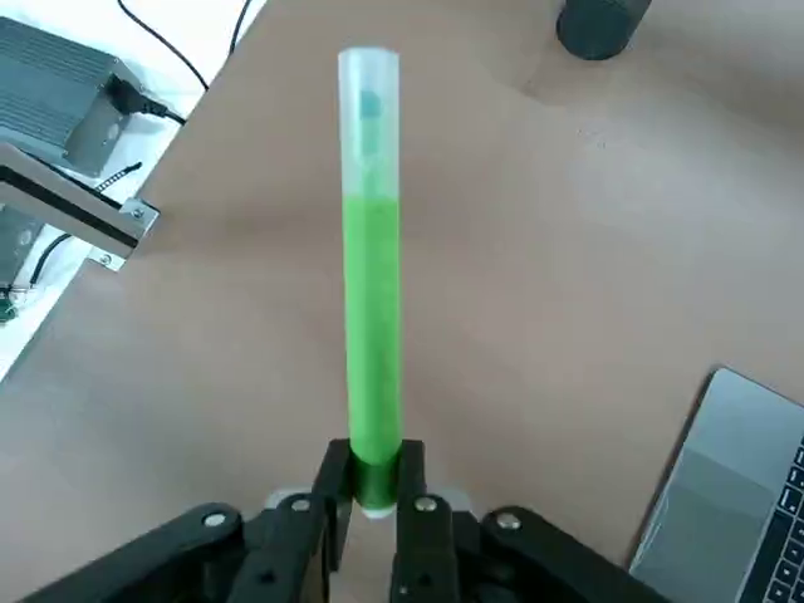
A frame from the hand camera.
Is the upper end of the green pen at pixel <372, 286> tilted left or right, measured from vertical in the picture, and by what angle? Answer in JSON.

{"direction": "none", "degrees": 0}

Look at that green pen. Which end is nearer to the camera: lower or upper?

upper

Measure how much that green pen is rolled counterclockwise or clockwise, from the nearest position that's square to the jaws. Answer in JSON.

{"direction": "clockwise", "degrees": 1}

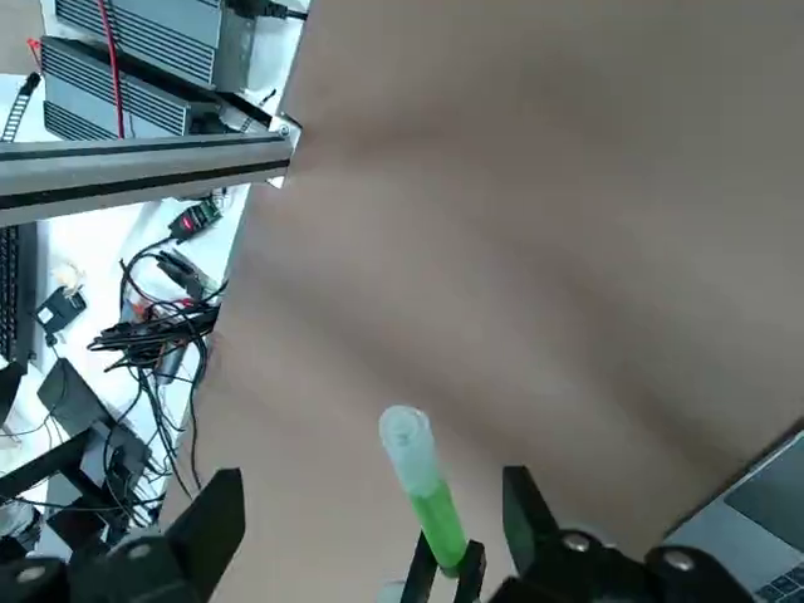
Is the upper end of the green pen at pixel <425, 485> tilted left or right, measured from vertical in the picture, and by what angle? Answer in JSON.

{"direction": "left", "degrees": 21}

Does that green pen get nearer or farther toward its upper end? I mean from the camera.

nearer

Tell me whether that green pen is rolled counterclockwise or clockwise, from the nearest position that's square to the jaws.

counterclockwise

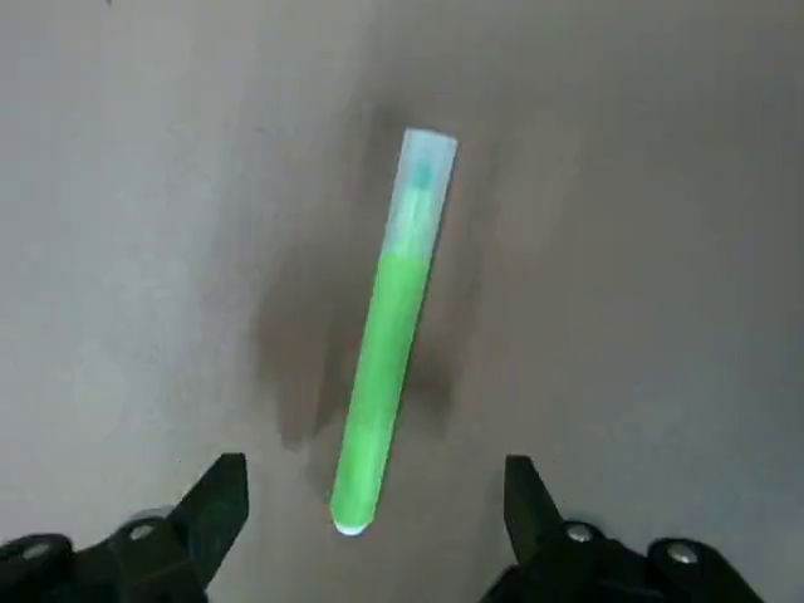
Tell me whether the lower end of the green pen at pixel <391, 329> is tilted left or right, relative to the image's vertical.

left

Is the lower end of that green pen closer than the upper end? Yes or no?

no

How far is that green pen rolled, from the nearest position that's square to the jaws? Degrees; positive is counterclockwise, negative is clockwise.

-12

